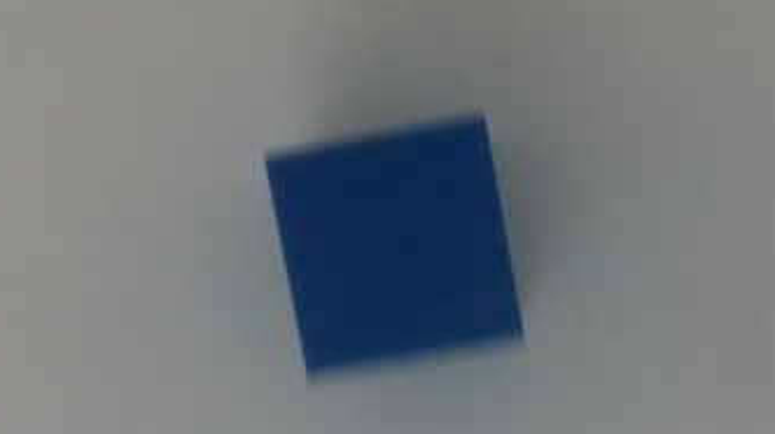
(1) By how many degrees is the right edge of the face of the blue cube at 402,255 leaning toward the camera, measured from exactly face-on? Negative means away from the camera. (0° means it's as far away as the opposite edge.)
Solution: 5
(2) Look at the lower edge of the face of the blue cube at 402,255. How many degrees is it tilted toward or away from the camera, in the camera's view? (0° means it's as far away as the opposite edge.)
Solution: 1 degree toward the camera
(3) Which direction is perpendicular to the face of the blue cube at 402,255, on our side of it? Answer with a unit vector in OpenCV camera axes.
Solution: [-0.09, -0.06, -0.99]
